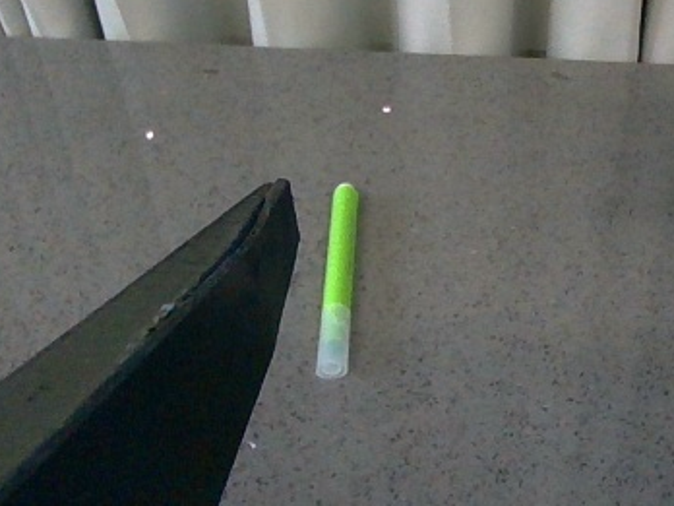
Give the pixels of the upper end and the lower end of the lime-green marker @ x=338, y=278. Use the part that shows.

x=347, y=184 and x=329, y=377

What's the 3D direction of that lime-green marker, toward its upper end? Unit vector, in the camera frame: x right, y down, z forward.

(0.05, -0.73, 0.68)

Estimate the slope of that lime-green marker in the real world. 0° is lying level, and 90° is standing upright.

2°

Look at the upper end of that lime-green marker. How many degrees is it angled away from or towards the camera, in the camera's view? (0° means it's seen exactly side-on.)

Away from the camera by 41°

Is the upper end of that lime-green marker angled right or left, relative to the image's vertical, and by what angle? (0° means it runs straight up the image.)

Right by 5°

